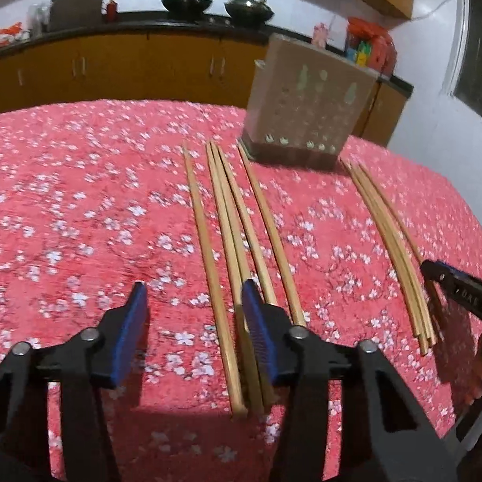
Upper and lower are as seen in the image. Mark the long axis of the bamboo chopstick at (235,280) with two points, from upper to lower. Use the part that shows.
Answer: (207,143) and (255,417)
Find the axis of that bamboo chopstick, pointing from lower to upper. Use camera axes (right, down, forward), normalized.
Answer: x=-0.19, y=-0.80, z=0.57
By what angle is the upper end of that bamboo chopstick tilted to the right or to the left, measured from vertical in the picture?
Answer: Left by 10 degrees
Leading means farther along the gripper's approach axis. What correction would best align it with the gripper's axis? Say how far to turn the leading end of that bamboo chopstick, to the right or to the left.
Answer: Turn it right by 5 degrees
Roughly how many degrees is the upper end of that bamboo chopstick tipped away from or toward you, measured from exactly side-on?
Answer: Away by 37 degrees
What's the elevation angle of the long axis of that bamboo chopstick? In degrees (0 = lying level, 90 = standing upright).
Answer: 2 degrees
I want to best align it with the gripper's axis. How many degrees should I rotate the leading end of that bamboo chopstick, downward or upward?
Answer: Turn it down by 34 degrees
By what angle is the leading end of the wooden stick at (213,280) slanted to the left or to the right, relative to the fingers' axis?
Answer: Left by 9 degrees
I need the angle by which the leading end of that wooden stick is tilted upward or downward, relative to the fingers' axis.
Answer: Up by 33 degrees
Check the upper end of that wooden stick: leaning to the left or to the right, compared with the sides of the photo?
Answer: Left
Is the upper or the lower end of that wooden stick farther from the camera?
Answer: Upper
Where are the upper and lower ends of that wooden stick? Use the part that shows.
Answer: (184,142) and (240,416)
